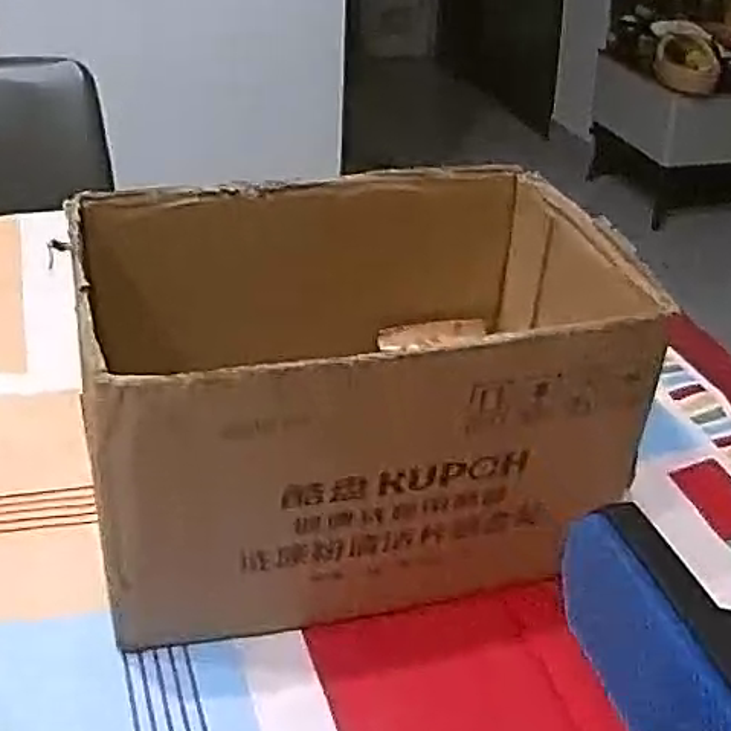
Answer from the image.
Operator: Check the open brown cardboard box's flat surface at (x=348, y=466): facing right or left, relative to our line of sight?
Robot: right
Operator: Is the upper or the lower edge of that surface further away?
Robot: the lower edge
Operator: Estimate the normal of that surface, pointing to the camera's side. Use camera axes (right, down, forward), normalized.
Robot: (0.30, 0.58, -0.76)
